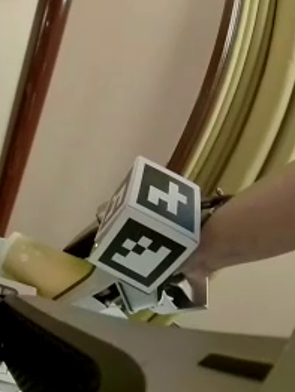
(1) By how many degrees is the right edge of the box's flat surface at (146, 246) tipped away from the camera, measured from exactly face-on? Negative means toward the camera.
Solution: -3
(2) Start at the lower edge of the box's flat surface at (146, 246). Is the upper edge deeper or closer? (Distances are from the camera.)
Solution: Closer
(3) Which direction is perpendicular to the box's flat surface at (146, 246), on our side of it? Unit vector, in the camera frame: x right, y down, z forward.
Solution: (0.00, 0.51, -0.86)
